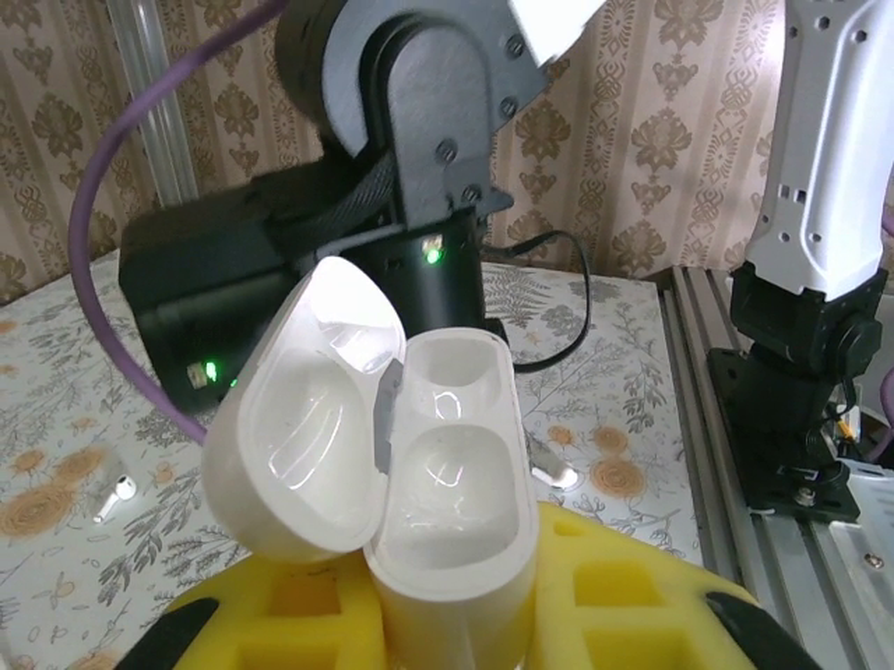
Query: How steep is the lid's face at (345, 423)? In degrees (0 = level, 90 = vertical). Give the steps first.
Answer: Normal (right, down, forward): x=0.64, y=-0.66, z=-0.40
Up: x=0.02, y=-0.85, z=-0.53
Result: 39 degrees
